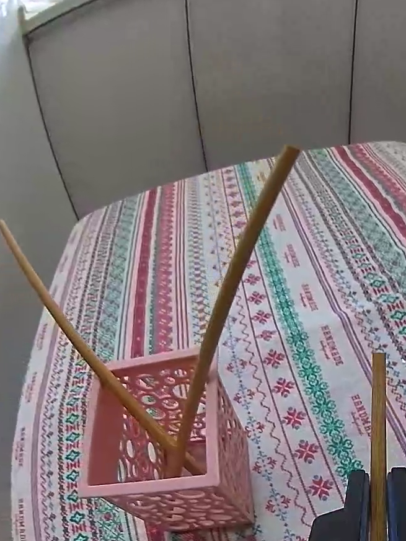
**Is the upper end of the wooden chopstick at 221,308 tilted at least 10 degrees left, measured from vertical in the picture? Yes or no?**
No.

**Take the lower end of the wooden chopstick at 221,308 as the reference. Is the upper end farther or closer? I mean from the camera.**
Closer.

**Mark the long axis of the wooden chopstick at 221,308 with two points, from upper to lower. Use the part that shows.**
293,146 and 174,478

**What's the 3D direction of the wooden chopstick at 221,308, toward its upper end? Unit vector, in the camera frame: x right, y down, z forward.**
x=0.31, y=-0.92, z=-0.25

